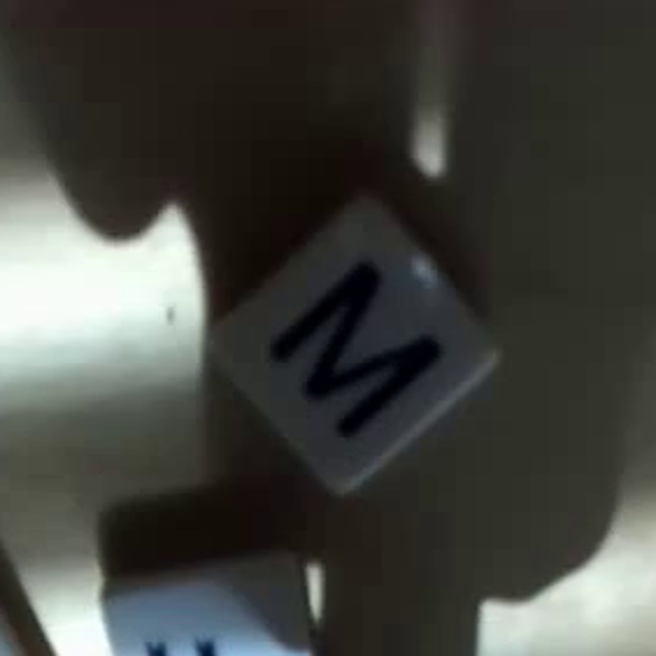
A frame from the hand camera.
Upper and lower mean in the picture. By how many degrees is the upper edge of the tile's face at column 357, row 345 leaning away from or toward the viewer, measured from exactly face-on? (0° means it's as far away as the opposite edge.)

toward by 6°

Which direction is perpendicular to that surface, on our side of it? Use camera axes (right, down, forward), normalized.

(0.04, 0.10, -0.99)

